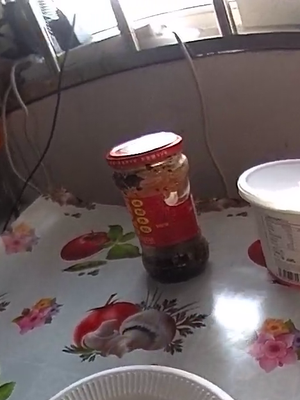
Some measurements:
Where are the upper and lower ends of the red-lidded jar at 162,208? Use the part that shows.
142,136 and 181,281
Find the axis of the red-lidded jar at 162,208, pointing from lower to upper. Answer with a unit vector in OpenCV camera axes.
[-0.24, -0.90, -0.36]
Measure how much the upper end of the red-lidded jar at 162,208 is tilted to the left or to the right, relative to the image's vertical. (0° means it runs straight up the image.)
Left by 15°
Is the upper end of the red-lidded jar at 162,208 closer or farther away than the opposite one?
Closer
